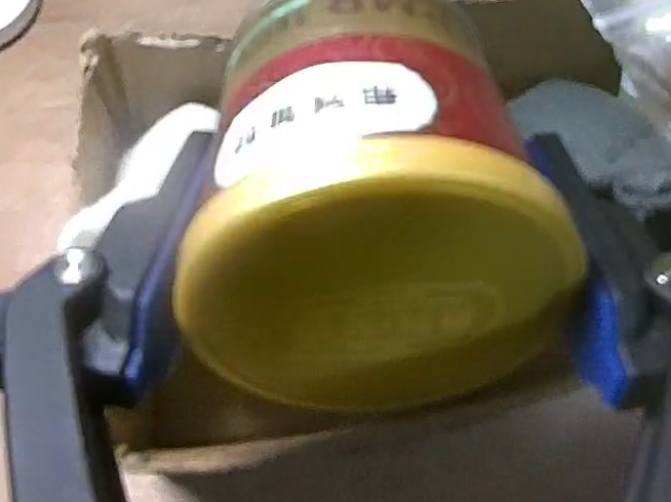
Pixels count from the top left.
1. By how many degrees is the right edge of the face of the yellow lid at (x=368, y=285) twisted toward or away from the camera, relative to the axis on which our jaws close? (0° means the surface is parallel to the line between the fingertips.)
4 degrees away
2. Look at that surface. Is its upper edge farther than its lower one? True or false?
False
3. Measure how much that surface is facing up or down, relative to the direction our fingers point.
7 degrees down
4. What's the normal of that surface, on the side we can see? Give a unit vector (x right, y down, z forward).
x=0.03, y=0.72, z=-0.69
